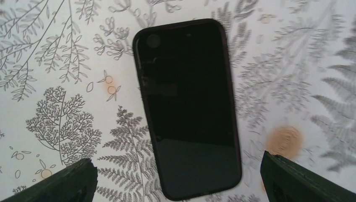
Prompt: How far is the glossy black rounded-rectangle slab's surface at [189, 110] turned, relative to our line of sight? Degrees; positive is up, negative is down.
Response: -12

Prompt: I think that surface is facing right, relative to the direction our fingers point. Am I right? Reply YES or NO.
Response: YES

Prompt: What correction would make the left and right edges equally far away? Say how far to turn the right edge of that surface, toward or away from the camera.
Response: Turn it 11° toward the camera.

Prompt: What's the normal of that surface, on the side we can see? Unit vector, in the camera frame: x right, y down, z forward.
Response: (0.12, 0.16, -0.98)

